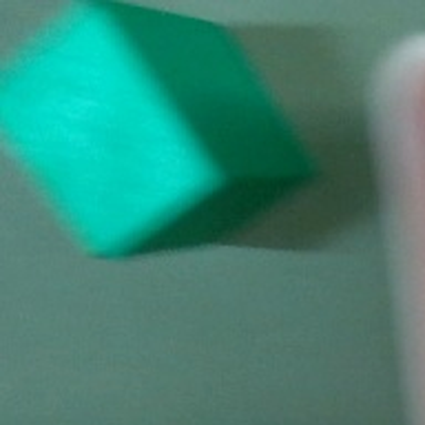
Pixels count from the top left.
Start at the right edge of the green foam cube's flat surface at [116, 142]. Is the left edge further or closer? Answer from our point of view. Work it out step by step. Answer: Normal (right, down, forward): x=-0.58, y=0.13, z=-0.80
Result: Further.
